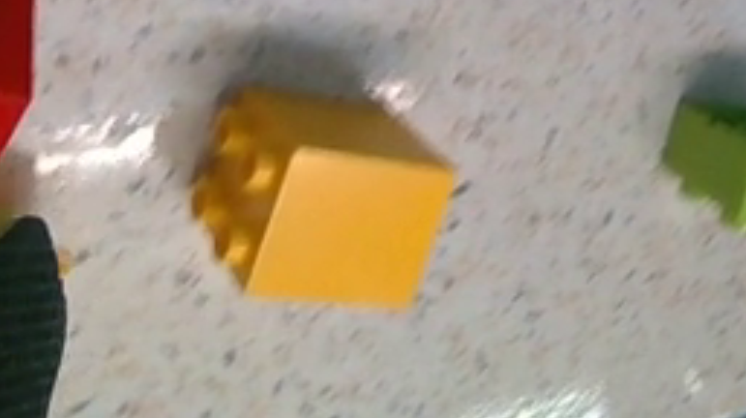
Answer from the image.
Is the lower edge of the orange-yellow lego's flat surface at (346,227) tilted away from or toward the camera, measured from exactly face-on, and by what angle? 31° away
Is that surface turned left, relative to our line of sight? no
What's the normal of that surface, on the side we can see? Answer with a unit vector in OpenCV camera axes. x=0.41, y=0.46, z=-0.79
